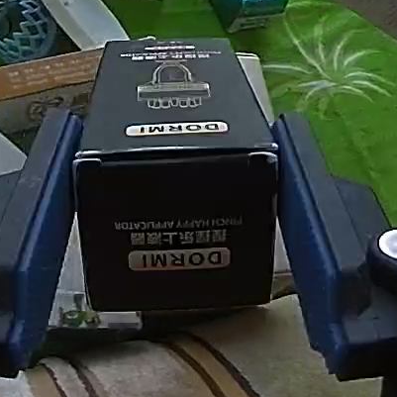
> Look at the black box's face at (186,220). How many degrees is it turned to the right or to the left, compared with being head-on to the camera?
right by 4 degrees
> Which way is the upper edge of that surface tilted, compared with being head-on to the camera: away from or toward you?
toward
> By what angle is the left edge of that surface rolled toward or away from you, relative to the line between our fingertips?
toward by 1 degree
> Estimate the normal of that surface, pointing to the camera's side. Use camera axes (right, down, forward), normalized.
x=0.07, y=0.51, z=-0.86
